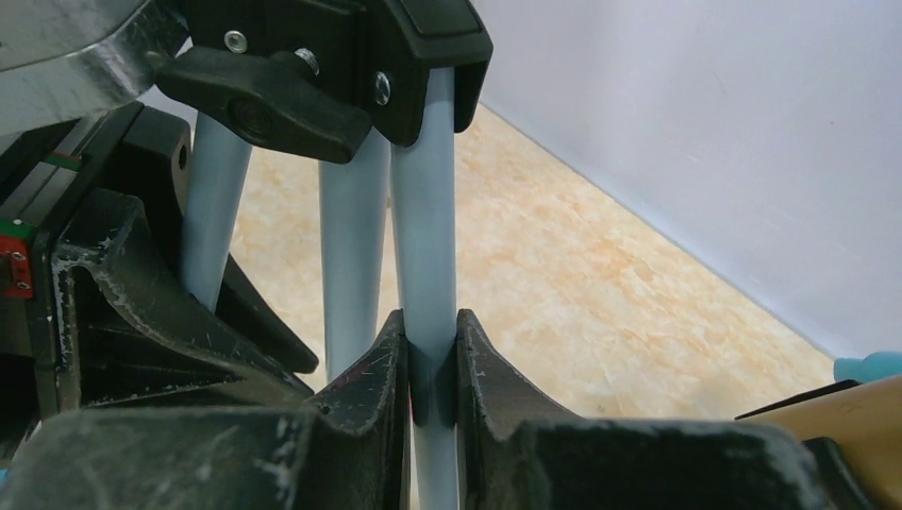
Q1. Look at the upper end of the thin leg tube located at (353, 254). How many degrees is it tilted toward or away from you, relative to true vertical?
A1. away by 18 degrees

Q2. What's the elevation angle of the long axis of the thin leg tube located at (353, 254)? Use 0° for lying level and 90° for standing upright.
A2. 72 degrees

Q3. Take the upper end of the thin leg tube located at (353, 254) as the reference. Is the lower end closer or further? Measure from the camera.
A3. further

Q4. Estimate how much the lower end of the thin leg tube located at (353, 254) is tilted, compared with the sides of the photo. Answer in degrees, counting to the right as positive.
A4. -5

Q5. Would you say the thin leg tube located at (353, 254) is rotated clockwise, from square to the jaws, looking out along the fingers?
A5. yep

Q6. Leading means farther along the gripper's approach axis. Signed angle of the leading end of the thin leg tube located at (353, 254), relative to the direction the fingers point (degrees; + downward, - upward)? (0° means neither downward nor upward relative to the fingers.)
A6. -65

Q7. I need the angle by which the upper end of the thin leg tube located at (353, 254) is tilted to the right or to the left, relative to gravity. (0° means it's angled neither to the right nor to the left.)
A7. right by 4 degrees

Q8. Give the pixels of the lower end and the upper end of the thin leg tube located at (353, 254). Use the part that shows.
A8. (343, 381) and (364, 128)

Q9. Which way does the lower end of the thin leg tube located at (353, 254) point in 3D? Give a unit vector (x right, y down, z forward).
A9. [-0.16, 0.90, 0.41]

